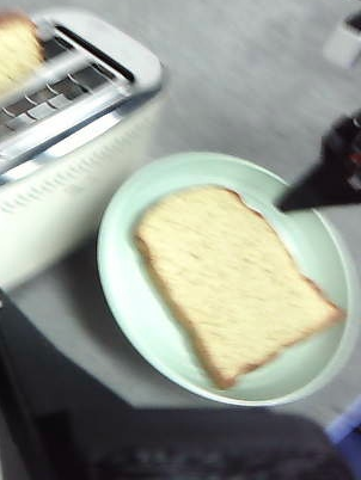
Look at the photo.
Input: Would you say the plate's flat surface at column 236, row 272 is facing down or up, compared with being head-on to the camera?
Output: Up
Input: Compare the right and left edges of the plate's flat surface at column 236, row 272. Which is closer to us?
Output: Left
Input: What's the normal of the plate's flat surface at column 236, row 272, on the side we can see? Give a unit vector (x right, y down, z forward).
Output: x=0.21, y=-0.41, z=-0.89
